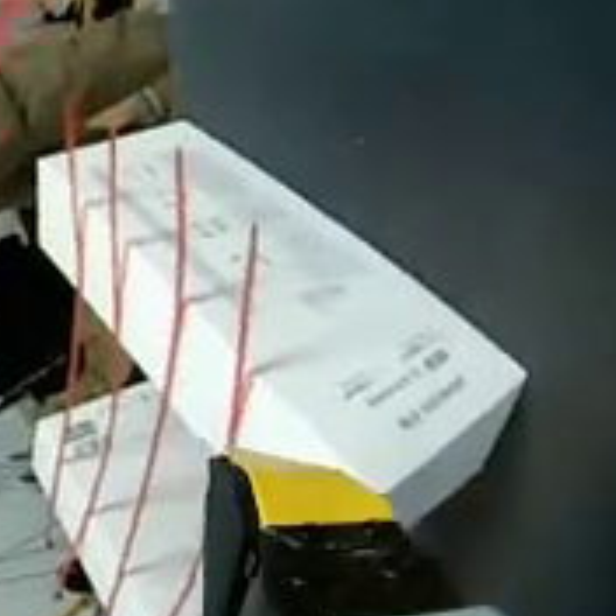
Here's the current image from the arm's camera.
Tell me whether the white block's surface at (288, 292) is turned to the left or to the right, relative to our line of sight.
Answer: To the right
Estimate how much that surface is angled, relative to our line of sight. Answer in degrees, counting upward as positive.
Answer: 53
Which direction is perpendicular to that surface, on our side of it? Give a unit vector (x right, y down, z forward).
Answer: x=0.19, y=-0.78, z=-0.60
